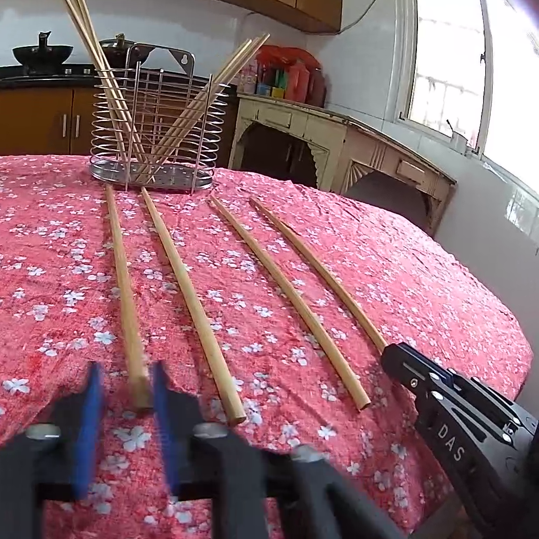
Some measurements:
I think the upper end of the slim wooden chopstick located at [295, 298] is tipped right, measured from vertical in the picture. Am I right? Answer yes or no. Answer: No.
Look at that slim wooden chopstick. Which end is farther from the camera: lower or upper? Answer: Upper.
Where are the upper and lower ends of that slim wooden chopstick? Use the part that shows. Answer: [212, 198] and [365, 407]
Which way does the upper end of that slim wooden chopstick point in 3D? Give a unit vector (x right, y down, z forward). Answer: x=-0.45, y=-0.56, z=0.69
